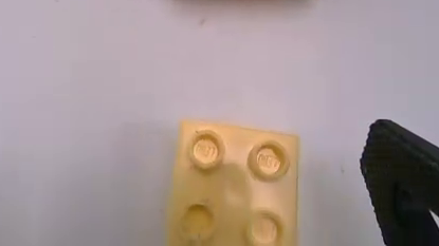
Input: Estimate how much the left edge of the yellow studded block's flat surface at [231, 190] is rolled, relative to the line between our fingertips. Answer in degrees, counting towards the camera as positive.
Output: -2
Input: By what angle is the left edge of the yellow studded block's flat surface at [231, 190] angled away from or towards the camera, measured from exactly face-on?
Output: 6° towards the camera
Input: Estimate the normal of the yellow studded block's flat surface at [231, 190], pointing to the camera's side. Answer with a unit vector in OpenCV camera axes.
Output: x=0.08, y=-0.14, z=-0.99
